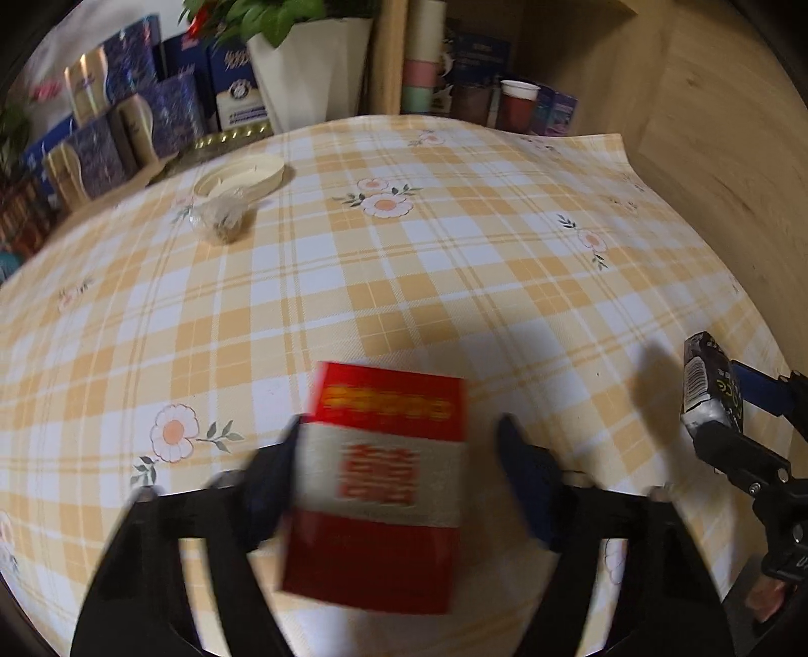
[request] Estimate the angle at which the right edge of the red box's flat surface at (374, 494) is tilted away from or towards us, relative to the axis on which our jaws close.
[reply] away by 3°
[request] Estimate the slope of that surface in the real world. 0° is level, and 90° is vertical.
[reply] 2°
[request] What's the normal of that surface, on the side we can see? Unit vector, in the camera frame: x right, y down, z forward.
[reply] [0.07, -0.57, -0.82]
